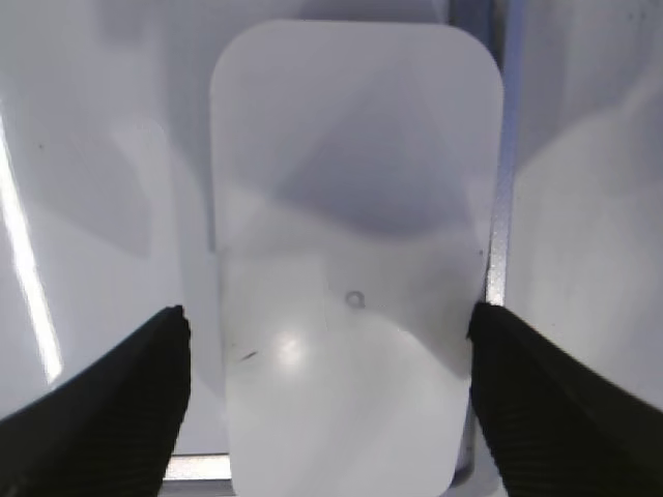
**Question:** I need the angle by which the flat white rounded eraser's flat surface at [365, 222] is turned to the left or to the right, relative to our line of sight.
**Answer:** 4 deg to the right

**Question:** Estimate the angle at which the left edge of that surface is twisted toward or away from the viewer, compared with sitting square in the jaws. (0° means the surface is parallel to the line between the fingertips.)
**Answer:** 1 deg away from the viewer

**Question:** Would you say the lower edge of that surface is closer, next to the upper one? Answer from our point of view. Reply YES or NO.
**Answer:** NO

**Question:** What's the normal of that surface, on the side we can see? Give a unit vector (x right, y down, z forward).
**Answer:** [0.01, 0.31, -0.95]

